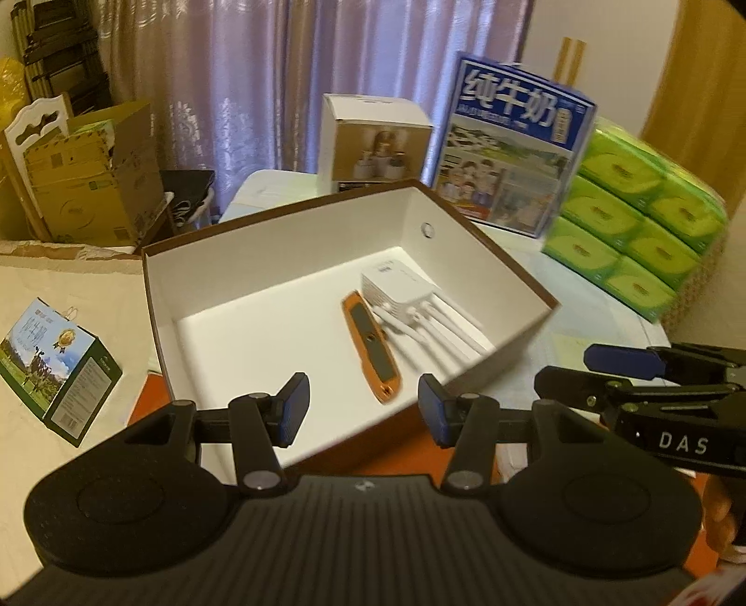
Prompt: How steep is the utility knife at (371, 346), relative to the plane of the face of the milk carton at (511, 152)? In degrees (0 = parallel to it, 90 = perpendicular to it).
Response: 61°

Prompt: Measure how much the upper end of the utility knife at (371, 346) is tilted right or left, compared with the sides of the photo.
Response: left by 22°

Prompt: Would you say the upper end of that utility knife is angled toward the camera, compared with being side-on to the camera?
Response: no

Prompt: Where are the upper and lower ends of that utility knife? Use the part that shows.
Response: (350, 293) and (393, 400)

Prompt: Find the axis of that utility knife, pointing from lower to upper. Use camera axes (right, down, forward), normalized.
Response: [-0.32, -0.73, 0.60]

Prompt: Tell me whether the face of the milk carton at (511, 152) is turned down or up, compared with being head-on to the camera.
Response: down

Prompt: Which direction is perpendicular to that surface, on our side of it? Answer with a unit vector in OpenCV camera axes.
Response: [-0.17, 0.72, -0.67]

